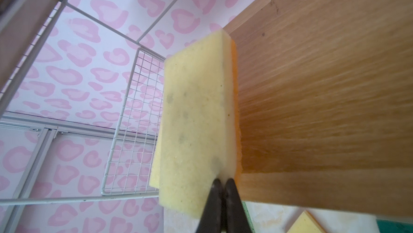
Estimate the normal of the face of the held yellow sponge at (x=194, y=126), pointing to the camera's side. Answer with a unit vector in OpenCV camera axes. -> (-0.67, -0.06, -0.74)
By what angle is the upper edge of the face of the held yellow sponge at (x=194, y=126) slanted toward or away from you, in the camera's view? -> 1° away
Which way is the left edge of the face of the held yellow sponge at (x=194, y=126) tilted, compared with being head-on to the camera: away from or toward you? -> away
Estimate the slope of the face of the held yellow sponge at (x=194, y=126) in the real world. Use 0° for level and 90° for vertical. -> 14°
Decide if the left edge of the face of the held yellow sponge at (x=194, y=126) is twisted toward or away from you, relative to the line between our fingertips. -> away
